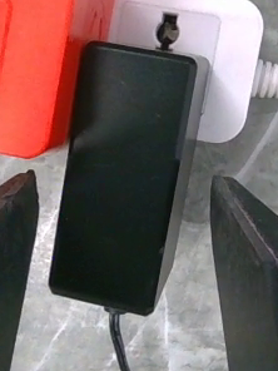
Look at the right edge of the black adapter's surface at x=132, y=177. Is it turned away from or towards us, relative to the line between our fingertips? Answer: Towards
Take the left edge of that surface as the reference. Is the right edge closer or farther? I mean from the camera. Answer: Closer
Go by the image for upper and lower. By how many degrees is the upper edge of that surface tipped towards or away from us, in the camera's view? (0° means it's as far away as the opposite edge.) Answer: Towards by 10°
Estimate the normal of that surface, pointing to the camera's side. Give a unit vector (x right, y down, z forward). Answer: (-0.16, 0.19, -0.97)
